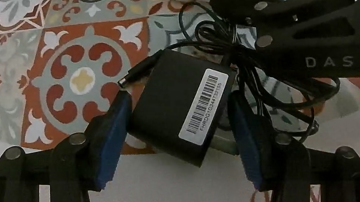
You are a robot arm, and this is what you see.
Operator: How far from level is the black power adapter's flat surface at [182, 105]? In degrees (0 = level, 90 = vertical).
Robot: 7°
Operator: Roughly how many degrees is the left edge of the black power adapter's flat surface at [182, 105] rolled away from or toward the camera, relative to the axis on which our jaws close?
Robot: 8° away
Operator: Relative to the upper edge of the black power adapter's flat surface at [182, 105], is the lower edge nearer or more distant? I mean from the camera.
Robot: nearer
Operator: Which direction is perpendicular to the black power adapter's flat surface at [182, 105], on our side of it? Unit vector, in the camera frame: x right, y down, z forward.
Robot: [-0.12, -0.30, -0.95]
